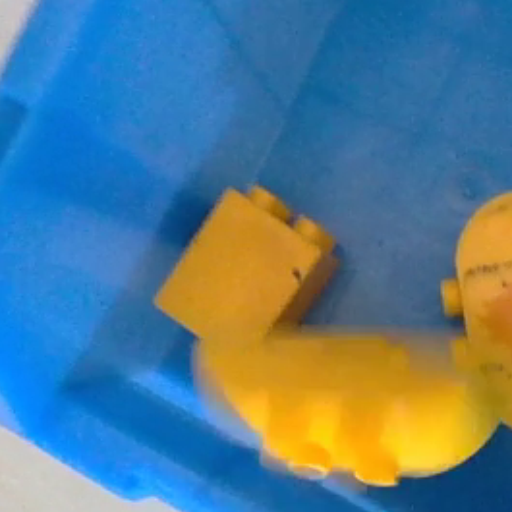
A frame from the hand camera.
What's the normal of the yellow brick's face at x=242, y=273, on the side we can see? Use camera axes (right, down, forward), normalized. [-0.15, -0.16, -0.97]
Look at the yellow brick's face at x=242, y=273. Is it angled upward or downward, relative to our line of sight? upward
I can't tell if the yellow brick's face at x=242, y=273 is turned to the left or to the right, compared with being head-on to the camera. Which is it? to the left
